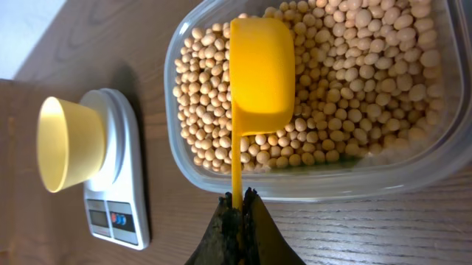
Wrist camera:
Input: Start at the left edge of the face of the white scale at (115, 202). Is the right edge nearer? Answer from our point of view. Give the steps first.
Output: Normal (right, down, forward): [-0.59, 0.11, -0.80]
Result: yes
